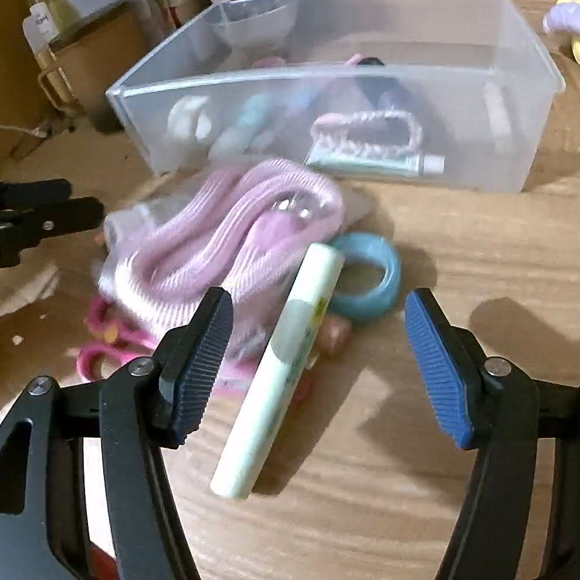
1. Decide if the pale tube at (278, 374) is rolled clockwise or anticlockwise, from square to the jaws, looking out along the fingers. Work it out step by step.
Ends: upper (328, 244); lower (227, 500)
Axis, lower to upper (right, down, forward): (0.36, -0.91, 0.19)
Fingers: (0.06, -0.47, 0.88)
Result: clockwise
